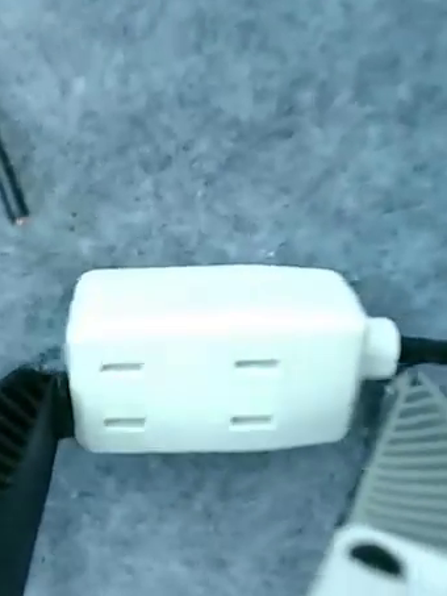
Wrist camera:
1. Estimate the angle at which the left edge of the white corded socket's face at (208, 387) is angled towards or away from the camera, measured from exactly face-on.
5° towards.
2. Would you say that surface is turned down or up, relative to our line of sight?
Down.
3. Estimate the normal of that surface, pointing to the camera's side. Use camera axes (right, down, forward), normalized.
[0.11, 0.40, -0.91]
